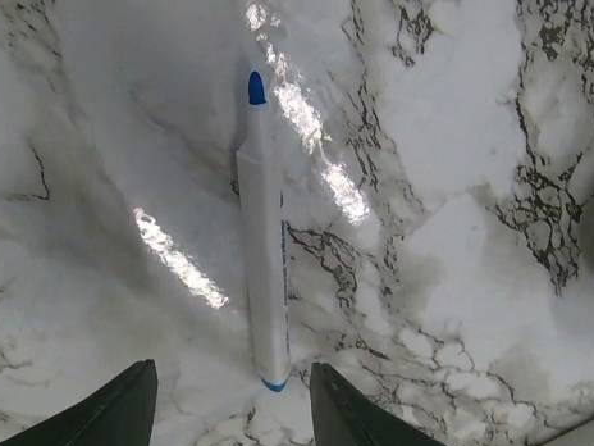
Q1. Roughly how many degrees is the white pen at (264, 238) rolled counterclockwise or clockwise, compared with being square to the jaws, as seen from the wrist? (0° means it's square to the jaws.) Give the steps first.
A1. Ends: upper (255, 72); lower (272, 391)
Axis, lower to upper (right, down, forward): (-0.01, -0.86, -0.50)
Fingers: (-0.06, -0.64, 0.76)
Result: Counterclockwise by 3°

